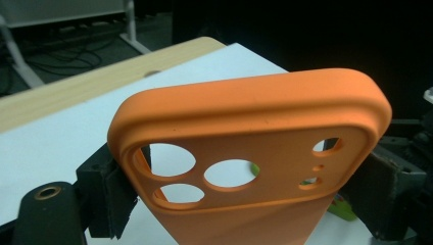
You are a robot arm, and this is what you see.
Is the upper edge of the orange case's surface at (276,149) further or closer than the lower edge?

closer

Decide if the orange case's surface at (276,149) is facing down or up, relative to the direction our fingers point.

down

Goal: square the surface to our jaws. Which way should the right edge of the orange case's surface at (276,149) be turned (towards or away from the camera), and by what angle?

turn it 2° towards the camera

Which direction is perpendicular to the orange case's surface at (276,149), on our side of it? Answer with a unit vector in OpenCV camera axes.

x=0.03, y=0.68, z=-0.74

